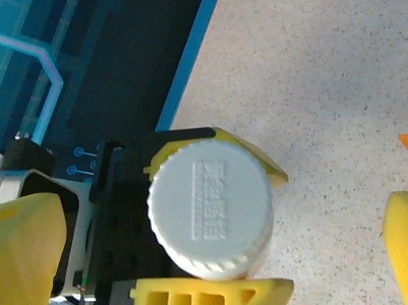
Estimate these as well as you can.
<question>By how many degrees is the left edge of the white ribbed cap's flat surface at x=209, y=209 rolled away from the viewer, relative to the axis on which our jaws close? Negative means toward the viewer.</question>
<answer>4</answer>
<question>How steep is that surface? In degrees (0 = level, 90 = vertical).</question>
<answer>48°</answer>
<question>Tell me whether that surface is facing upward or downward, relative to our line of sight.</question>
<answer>Up</answer>
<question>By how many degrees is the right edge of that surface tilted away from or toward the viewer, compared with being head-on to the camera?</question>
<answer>Toward by 6°</answer>
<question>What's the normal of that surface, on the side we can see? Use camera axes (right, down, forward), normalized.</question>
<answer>[-0.11, -0.31, -0.94]</answer>
